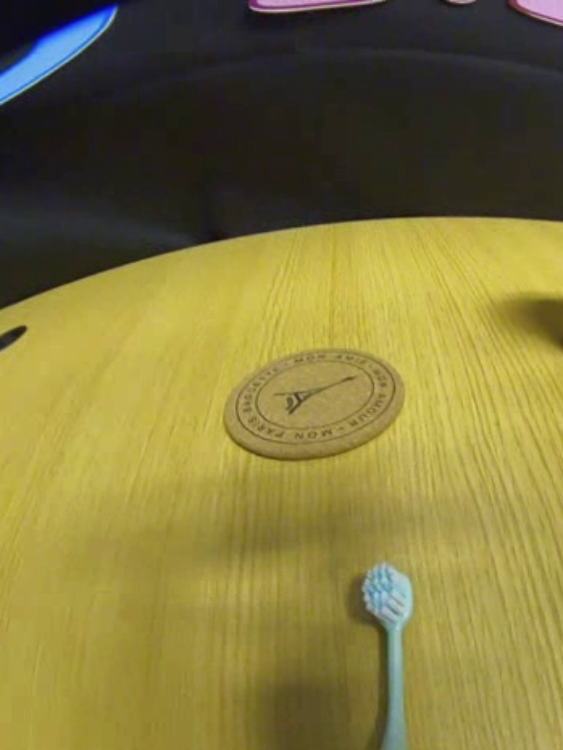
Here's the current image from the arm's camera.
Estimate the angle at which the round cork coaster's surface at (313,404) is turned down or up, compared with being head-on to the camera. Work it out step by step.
Normal (right, down, forward): x=-0.21, y=-0.82, z=-0.53
Result: Up by 53°
